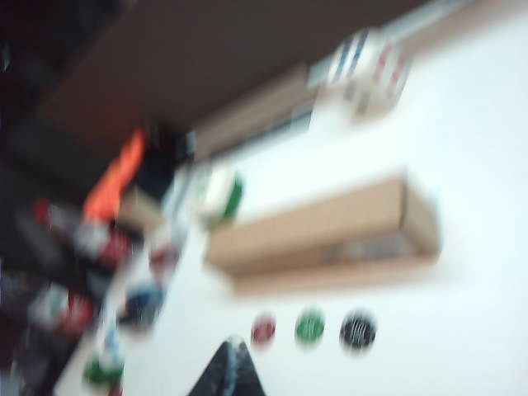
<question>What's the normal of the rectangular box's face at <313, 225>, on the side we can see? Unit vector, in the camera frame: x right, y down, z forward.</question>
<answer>[-0.66, -0.56, -0.50]</answer>
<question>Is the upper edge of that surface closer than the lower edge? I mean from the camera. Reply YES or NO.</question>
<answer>NO</answer>
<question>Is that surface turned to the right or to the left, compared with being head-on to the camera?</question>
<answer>Left</answer>
